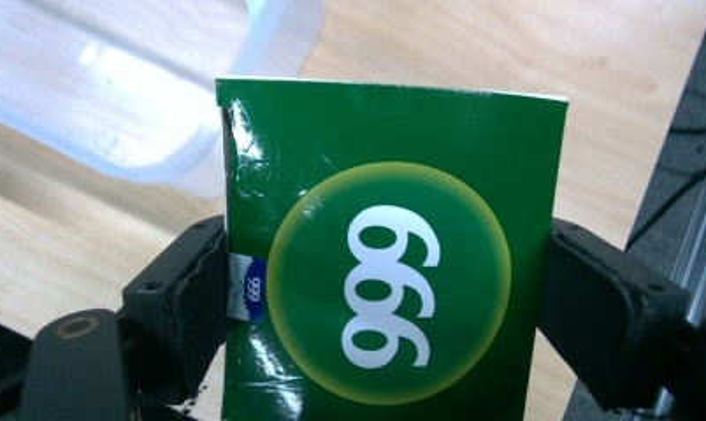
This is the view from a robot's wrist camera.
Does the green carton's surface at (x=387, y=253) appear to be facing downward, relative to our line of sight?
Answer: yes
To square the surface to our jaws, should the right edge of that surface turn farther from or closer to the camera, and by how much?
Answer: 0°
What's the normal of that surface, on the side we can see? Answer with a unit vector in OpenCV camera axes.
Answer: [0.02, 0.13, -0.99]
